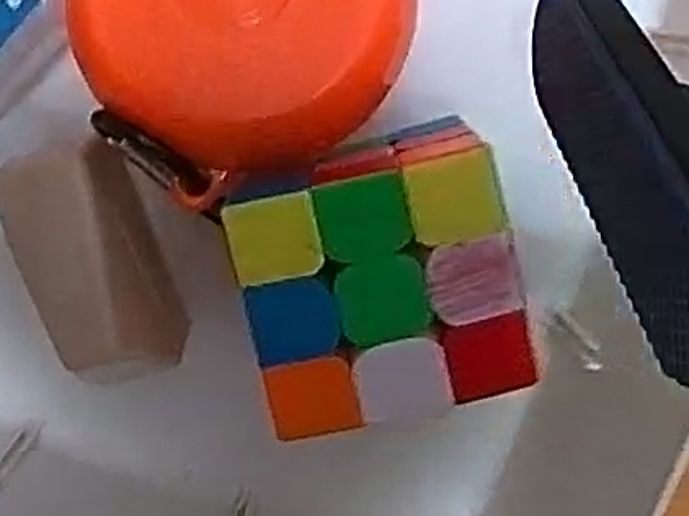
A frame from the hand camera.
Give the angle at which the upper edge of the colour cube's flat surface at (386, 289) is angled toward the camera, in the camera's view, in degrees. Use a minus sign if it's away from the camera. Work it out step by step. Normal (right, down, forward): (-0.01, 0.24, -0.97)
Result: 16
